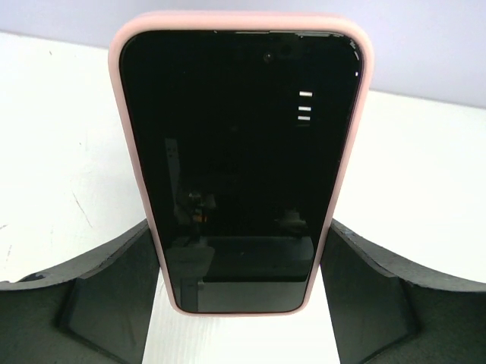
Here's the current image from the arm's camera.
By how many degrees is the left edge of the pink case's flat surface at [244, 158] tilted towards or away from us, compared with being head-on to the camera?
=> 1° towards us
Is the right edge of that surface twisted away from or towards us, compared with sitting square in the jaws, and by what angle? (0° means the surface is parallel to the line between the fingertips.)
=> 1° away from us
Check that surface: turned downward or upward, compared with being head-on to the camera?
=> downward
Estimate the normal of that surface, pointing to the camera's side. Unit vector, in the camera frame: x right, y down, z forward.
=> (0.01, 0.58, -0.81)
